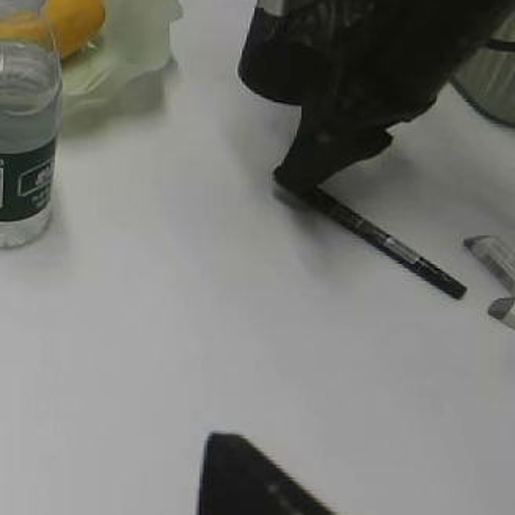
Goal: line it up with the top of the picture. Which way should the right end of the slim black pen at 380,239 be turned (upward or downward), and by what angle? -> turn it 34 degrees upward
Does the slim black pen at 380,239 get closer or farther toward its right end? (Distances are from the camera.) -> closer
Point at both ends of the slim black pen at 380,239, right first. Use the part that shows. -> 464,295 and 302,187
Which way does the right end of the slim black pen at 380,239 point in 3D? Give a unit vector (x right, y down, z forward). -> [0.75, 0.59, -0.29]
